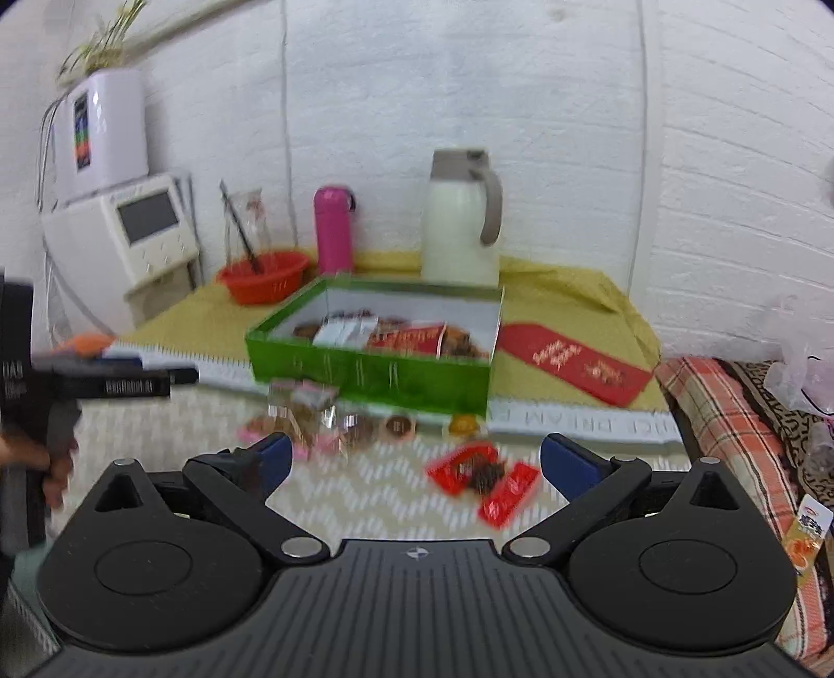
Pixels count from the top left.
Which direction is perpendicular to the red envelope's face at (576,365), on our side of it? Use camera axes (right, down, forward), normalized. x=-0.05, y=-0.88, z=-0.46
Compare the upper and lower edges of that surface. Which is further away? Upper
